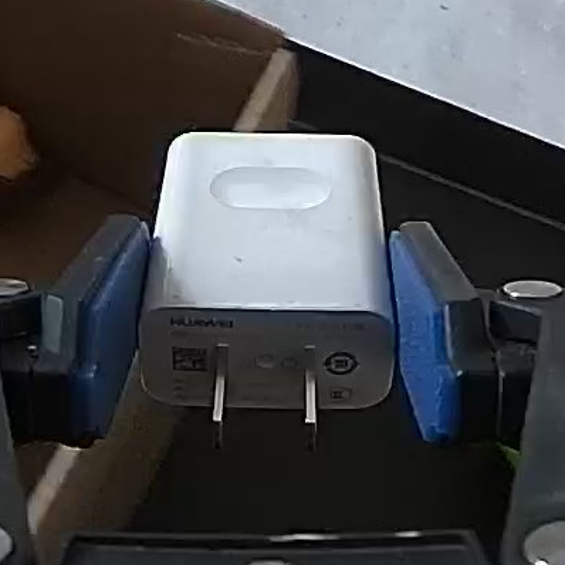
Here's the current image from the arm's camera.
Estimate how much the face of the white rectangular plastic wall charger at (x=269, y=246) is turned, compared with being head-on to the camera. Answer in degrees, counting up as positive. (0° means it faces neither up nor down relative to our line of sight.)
46

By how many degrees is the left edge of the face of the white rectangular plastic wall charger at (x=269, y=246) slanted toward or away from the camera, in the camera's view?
0 deg.

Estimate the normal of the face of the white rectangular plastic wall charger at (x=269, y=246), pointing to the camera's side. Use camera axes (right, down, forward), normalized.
x=0.00, y=-0.69, z=-0.72

